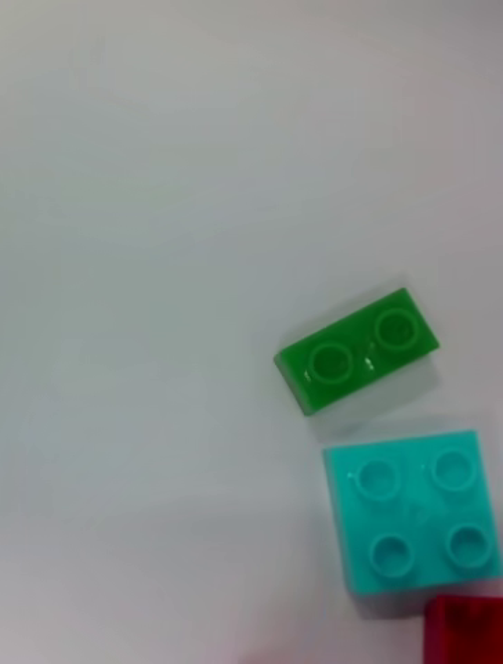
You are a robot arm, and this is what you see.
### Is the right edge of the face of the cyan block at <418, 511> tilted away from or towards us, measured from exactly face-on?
away from us

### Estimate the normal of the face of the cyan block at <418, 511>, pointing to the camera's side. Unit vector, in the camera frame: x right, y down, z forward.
(0.11, -0.19, -0.98)

